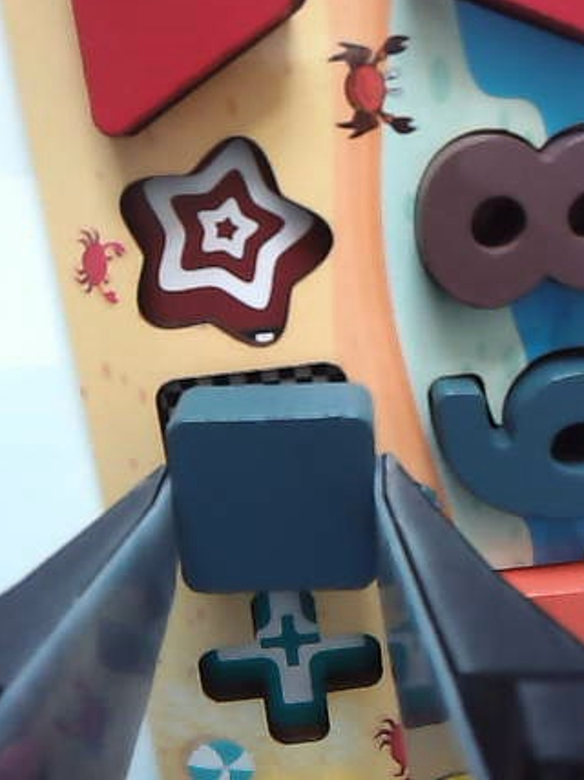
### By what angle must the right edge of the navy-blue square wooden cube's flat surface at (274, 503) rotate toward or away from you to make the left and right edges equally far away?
Turn it away from me by 5 degrees.

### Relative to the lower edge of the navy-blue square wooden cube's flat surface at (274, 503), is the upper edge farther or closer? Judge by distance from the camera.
Closer.

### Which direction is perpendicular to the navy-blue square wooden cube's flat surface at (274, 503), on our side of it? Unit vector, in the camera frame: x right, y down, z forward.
(-0.06, 0.35, -0.94)

